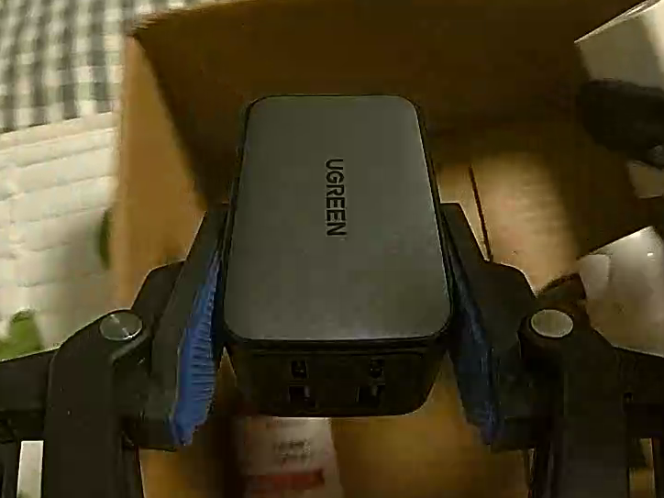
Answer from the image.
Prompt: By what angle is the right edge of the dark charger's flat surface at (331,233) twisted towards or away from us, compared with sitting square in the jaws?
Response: towards by 1°

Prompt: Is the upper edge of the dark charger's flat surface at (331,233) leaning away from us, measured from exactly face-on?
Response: yes

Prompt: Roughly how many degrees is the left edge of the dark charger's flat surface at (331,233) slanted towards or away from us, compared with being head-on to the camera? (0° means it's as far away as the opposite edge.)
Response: 0°

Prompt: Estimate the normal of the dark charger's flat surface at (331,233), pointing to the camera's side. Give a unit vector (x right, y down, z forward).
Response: (0.01, -0.57, -0.82)

